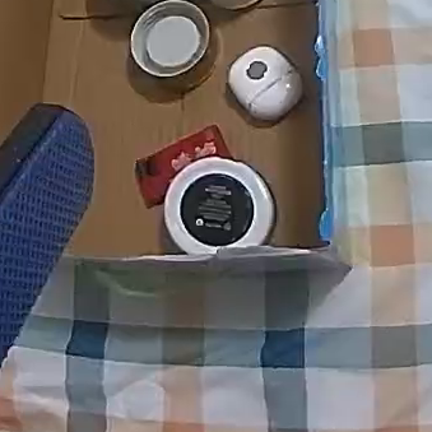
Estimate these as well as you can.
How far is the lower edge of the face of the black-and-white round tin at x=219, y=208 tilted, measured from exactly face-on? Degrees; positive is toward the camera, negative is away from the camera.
8
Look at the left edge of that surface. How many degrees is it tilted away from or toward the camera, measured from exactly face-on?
12° away from the camera
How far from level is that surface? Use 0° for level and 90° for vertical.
6°
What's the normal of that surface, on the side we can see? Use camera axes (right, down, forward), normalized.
x=-0.21, y=-0.12, z=-0.97
